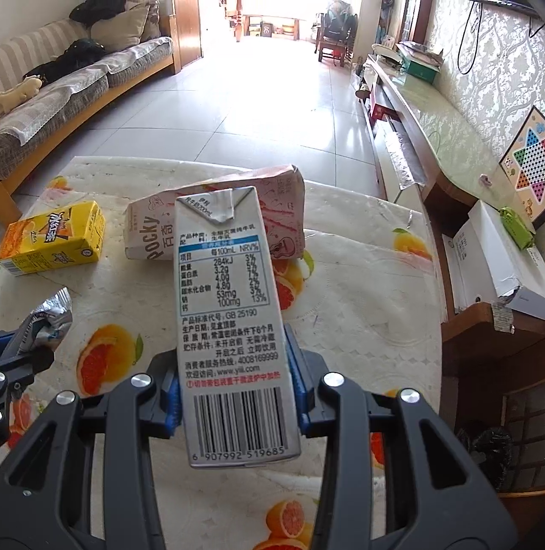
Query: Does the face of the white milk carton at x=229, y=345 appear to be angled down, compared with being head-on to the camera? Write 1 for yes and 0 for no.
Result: 0
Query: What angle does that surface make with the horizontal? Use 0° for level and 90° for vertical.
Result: 9°
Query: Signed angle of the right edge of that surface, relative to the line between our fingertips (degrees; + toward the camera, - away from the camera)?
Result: 7
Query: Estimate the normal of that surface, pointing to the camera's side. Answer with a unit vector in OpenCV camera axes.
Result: (0.00, -0.40, -0.92)
